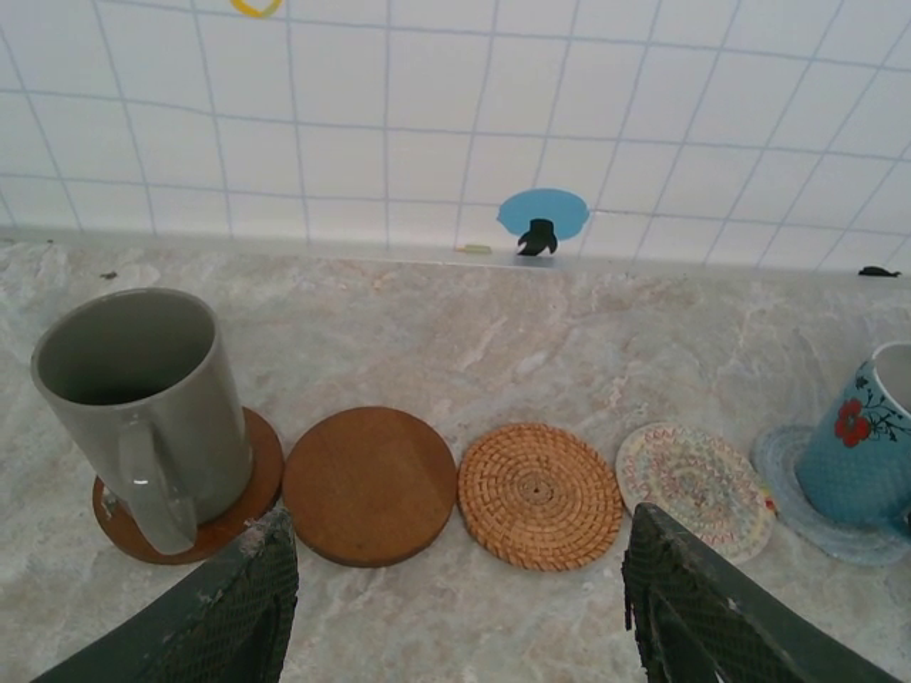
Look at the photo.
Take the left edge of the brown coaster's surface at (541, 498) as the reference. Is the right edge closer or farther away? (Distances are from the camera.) Farther away
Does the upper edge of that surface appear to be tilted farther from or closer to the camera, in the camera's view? Farther
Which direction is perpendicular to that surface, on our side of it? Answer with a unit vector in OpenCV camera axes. [0.10, -0.71, -0.70]
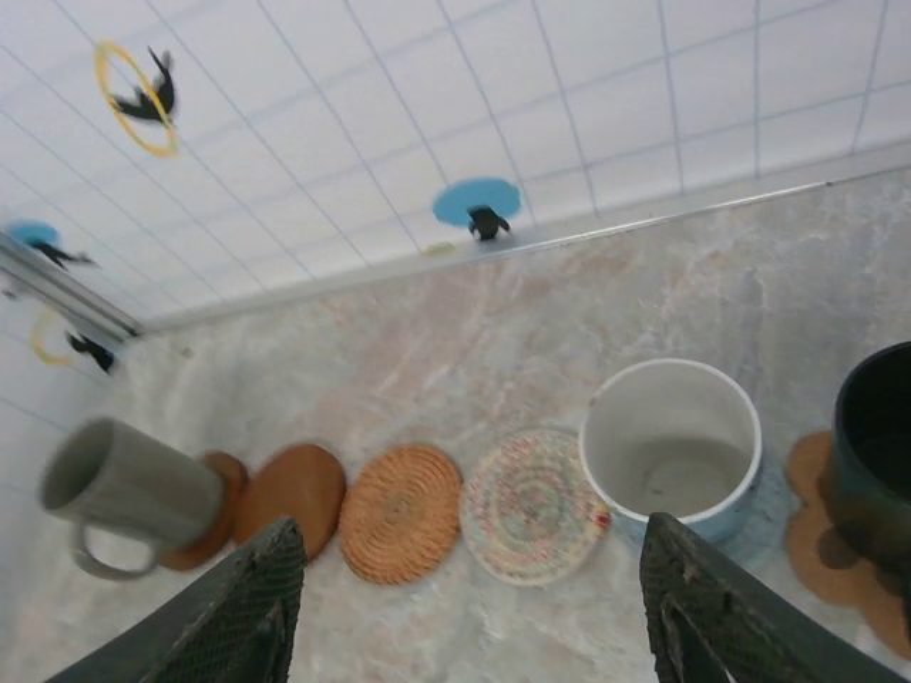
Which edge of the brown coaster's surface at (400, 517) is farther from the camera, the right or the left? Left
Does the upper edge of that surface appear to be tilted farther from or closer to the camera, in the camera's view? Farther
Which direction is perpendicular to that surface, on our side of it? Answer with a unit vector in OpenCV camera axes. [-0.43, -0.54, -0.72]
